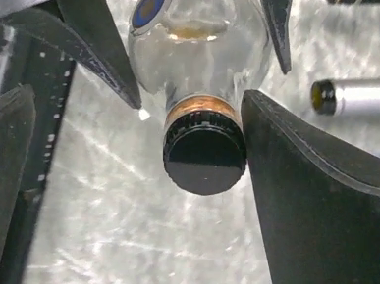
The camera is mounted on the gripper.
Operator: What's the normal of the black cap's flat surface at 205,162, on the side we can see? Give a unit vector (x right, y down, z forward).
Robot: (-0.05, 0.57, -0.82)
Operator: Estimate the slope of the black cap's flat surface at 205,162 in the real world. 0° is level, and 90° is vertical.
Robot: 27°
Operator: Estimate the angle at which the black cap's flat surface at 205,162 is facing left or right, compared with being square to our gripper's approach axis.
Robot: left by 8°
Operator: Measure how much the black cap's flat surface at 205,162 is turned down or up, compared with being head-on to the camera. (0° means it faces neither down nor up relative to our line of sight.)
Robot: down by 37°
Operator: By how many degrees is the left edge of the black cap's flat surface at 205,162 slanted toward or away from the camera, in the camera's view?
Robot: away by 2°
